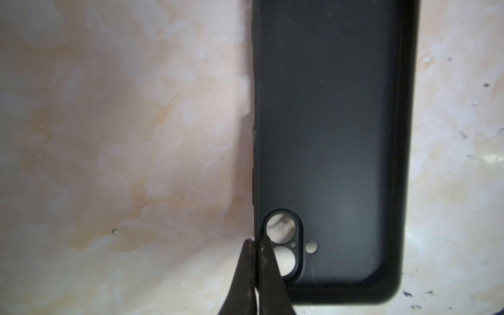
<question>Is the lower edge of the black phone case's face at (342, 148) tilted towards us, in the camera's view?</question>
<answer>no</answer>
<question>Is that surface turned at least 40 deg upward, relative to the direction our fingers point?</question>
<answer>no</answer>
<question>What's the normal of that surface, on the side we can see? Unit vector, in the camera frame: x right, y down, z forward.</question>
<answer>(0.05, 0.21, -0.98)</answer>
